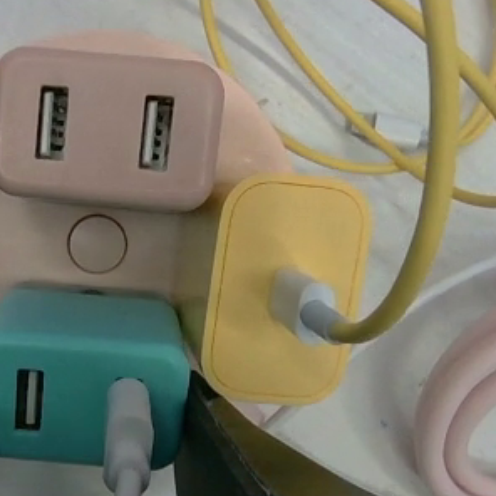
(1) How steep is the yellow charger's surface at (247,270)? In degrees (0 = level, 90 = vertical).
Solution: 2°
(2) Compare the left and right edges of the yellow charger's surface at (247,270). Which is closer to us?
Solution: left
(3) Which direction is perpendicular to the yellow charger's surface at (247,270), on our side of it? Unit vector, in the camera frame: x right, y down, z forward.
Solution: x=0.27, y=-0.02, z=-0.96
